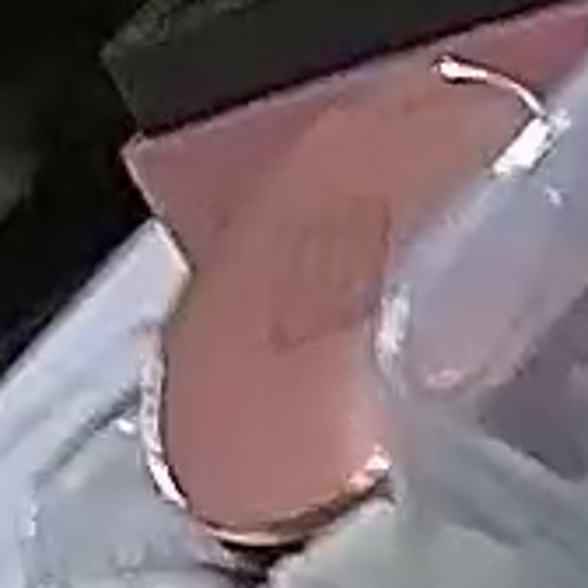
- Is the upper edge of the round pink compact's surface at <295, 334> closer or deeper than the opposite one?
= deeper
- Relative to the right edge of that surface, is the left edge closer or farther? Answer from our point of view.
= farther
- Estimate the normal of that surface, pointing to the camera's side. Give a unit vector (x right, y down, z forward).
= [-0.65, -0.50, -0.57]
